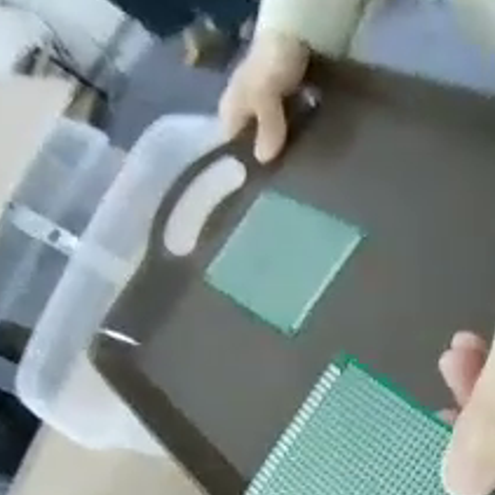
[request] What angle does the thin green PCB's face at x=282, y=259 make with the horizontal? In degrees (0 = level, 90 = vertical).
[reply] 2 degrees
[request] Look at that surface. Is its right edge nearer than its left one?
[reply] yep
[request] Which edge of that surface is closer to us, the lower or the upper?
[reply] the lower edge
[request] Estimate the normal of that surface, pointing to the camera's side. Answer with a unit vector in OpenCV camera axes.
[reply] x=-0.63, y=-0.48, z=-0.62
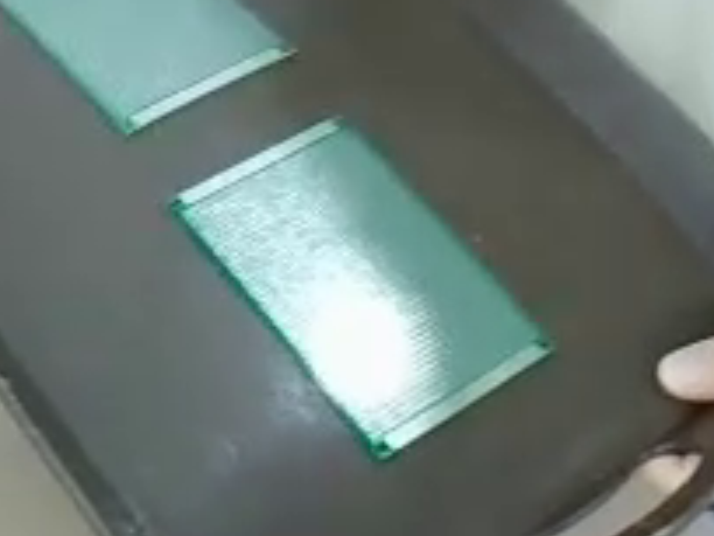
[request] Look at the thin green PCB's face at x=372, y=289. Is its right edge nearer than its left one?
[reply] nope
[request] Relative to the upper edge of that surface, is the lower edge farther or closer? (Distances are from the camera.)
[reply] closer
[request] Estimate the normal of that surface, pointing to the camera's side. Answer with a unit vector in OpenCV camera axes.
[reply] x=0.17, y=-0.55, z=-0.82
